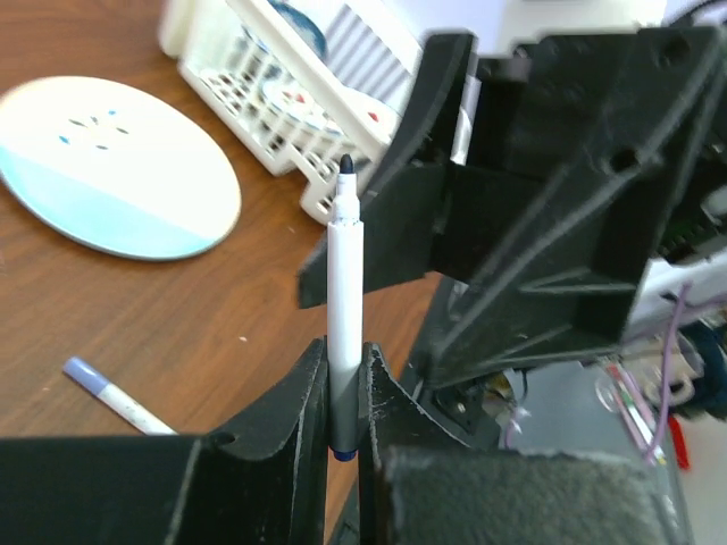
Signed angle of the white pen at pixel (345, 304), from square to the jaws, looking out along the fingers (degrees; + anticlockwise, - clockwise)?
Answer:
-1
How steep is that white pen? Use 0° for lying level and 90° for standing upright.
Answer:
39°
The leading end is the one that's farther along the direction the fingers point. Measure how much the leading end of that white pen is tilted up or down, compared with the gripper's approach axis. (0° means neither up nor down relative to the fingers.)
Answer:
56° up
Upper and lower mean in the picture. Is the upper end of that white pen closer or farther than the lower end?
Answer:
closer
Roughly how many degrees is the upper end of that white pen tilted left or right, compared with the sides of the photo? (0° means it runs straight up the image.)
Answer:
1° right
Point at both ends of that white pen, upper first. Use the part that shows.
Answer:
(347, 154) and (343, 460)
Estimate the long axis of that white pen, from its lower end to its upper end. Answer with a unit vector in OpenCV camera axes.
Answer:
(0.02, -0.97, -0.24)
